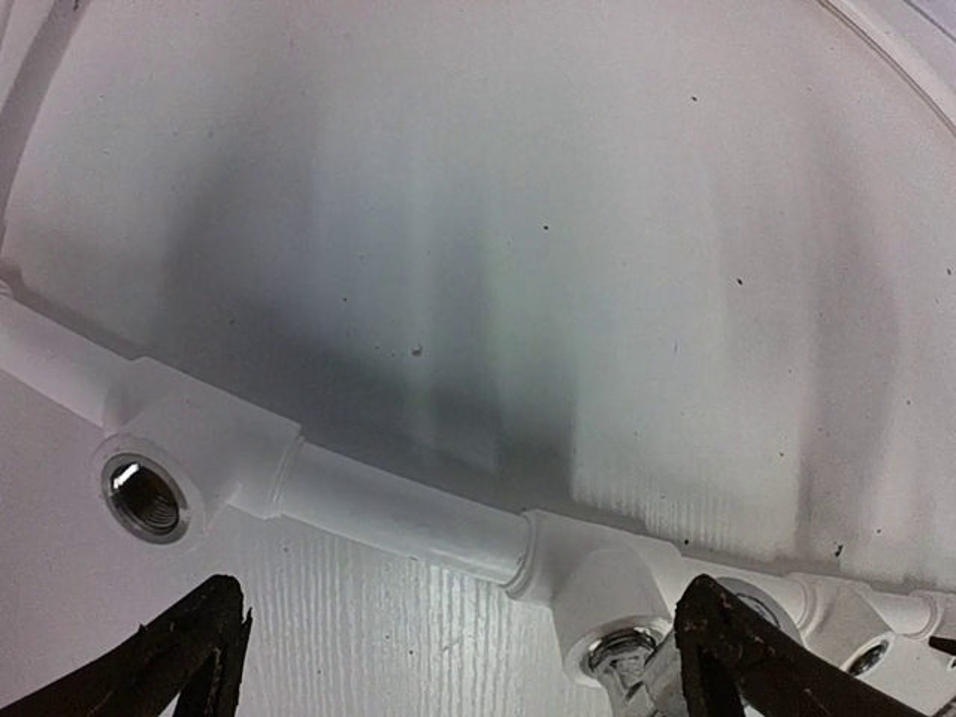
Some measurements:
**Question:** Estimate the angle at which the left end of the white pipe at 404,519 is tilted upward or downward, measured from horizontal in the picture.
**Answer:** 20° upward.

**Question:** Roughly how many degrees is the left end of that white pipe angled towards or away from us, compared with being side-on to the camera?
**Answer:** 7° towards us.

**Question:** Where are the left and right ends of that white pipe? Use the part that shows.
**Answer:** 287,472 and 523,559

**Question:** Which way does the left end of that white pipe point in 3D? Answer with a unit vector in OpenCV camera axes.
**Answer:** [-0.92, -0.38, -0.14]

